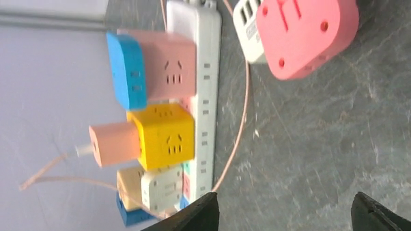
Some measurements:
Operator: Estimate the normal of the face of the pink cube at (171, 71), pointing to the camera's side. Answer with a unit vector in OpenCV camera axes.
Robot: (0.50, 0.33, -0.80)
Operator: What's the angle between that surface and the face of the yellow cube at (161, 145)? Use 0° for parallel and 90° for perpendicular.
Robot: 3 deg
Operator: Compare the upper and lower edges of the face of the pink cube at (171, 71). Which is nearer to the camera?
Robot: upper
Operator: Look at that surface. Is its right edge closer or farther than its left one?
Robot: farther
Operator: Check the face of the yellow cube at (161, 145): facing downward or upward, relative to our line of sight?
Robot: down
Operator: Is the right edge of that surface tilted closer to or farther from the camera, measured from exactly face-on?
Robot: farther
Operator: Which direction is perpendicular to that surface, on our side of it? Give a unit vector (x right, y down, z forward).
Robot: (0.45, 0.35, -0.82)
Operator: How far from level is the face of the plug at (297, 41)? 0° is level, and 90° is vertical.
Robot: 1 deg
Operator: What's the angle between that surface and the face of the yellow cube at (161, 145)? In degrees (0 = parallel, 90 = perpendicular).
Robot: 90 deg
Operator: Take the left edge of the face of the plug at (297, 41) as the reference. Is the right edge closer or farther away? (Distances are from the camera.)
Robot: closer
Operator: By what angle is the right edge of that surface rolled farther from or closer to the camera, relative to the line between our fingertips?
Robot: closer by 48 deg
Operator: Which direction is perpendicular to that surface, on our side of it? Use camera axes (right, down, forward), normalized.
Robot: (-0.89, 0.14, -0.43)
